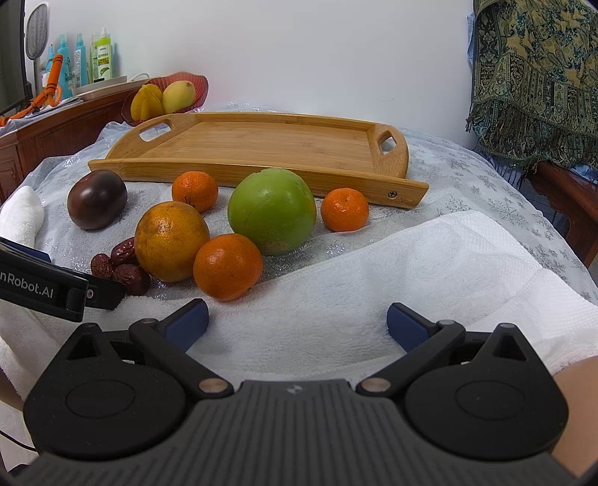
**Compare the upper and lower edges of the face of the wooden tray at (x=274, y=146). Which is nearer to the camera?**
Lower.

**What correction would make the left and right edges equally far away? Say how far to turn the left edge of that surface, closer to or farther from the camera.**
0 deg.

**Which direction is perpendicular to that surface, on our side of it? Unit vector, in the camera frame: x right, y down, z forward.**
(0.04, -0.81, -0.59)

